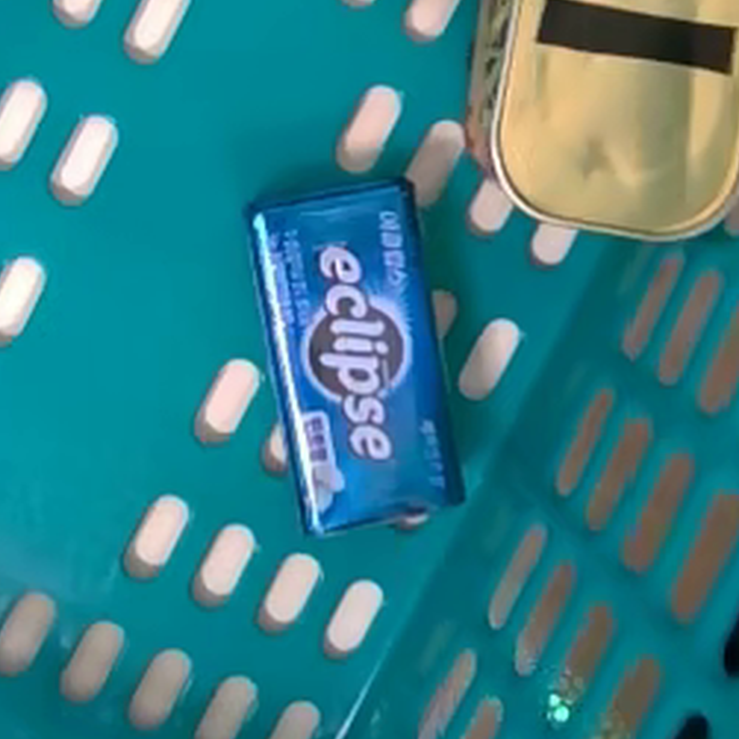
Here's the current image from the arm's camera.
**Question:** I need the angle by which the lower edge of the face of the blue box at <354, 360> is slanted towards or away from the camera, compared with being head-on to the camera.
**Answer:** 13° away from the camera

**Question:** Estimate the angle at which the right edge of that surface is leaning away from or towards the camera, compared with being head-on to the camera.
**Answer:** 4° away from the camera

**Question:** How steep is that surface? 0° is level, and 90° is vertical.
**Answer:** 2°

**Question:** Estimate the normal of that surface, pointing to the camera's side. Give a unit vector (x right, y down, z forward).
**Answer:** (0.09, 0.23, -0.97)

